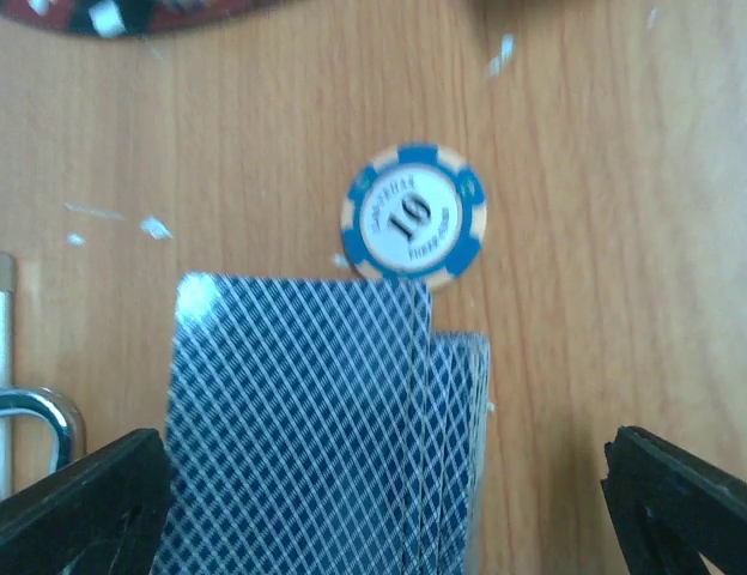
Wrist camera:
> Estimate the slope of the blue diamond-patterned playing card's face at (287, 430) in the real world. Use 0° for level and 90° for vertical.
18 degrees
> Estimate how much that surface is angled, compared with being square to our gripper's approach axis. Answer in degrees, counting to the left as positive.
2
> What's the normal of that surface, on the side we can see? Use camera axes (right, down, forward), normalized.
x=-0.06, y=-0.09, z=-0.99
